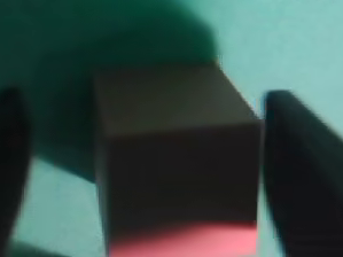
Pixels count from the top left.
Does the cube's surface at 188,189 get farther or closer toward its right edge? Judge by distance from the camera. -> farther
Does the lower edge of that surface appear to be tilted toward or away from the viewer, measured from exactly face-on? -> away
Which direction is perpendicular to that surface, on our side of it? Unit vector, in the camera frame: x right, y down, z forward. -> [0.20, 0.44, -0.88]
